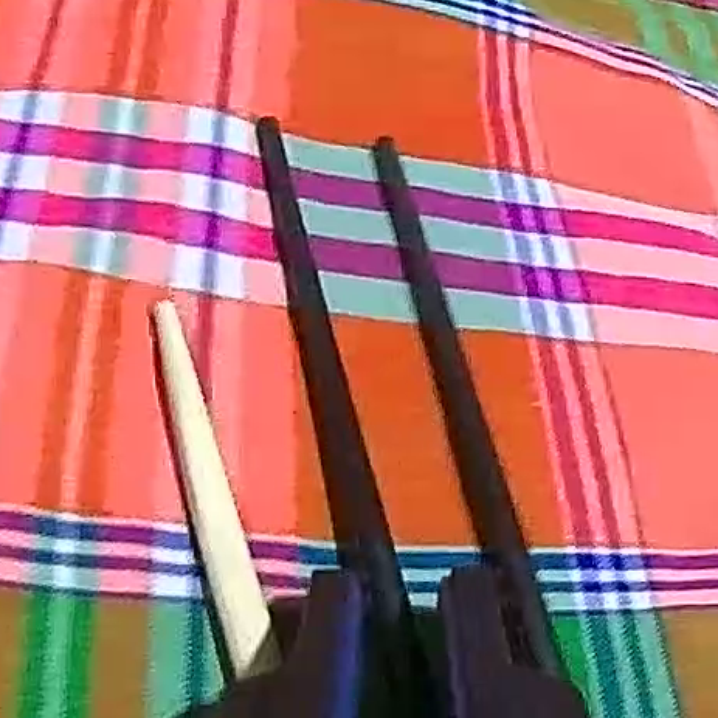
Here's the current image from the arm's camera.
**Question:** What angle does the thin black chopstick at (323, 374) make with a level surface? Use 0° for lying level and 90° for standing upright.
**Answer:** 0°

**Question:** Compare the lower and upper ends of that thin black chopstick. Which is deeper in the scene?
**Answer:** The upper end

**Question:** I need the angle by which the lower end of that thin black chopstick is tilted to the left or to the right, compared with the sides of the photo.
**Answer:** To the right by 14°

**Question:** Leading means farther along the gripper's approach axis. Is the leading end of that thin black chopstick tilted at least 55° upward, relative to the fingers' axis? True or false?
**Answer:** False

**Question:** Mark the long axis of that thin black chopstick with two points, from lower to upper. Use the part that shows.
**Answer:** (387, 629) and (263, 118)

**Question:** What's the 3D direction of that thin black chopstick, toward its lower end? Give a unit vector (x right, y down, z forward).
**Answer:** x=0.22, y=0.82, z=-0.53

